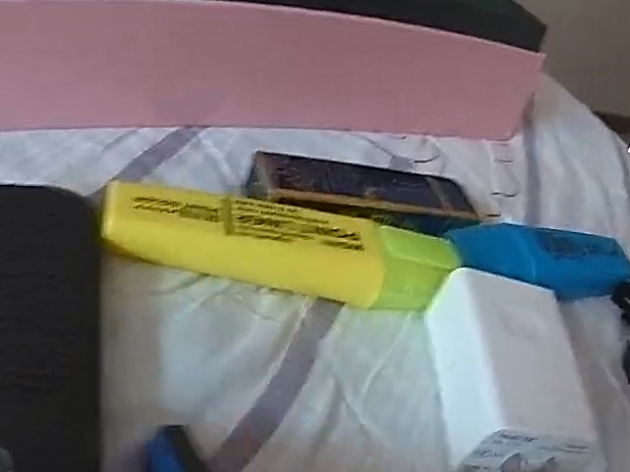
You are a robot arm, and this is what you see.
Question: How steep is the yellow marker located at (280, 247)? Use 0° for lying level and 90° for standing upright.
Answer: 1 deg

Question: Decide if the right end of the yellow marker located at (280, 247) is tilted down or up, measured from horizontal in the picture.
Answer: Down

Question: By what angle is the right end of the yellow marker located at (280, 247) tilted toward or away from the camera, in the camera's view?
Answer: Away by 19 deg

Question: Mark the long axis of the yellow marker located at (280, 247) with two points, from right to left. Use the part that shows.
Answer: (454, 287) and (102, 213)

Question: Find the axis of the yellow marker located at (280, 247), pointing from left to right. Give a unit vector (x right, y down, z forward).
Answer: [0.92, 0.19, 0.34]

